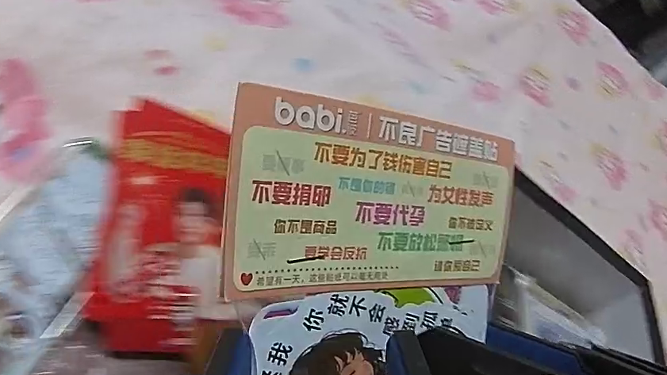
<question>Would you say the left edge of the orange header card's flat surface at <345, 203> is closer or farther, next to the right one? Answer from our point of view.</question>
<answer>Closer.</answer>
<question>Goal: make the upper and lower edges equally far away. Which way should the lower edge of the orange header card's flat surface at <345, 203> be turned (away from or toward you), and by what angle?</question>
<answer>Turn it toward me by 8 degrees.</answer>
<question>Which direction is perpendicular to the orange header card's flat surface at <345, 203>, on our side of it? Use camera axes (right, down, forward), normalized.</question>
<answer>(0.47, 0.09, -0.88)</answer>
